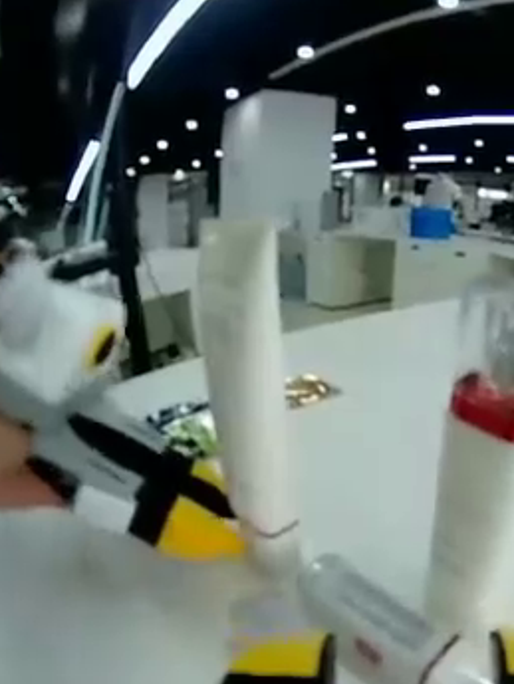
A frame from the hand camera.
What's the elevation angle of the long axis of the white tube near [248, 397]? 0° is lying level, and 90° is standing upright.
86°

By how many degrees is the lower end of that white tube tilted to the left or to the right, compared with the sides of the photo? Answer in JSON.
{"direction": "right", "degrees": 7}

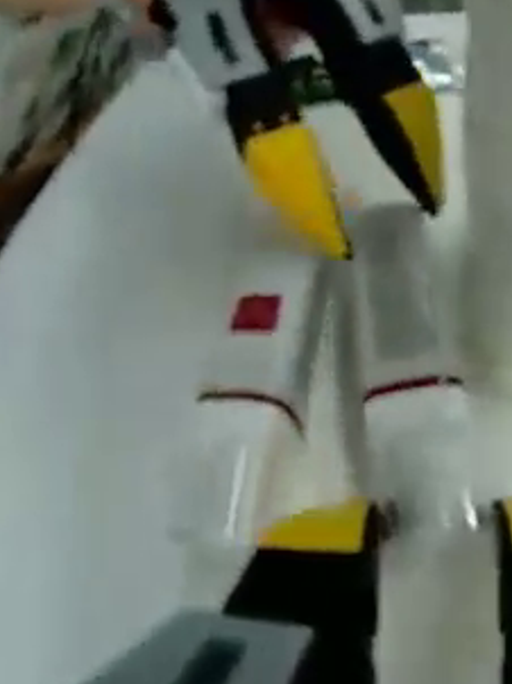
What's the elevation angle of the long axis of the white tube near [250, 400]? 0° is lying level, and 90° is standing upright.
1°

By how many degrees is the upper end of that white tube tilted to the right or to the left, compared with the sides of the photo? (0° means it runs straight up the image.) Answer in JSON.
{"direction": "right", "degrees": 17}

